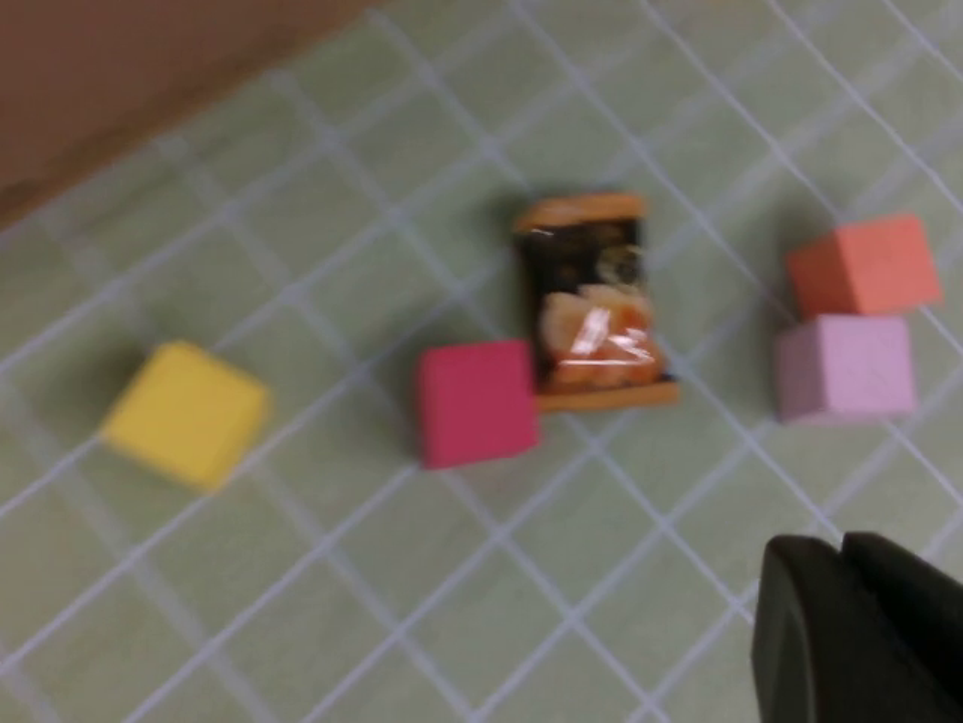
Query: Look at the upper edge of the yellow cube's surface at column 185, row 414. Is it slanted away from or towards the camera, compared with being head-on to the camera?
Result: away
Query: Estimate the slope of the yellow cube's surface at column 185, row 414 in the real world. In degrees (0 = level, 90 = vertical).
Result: 4 degrees
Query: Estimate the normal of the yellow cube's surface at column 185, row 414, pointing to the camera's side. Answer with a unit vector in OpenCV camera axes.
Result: (0.15, -0.25, -0.96)
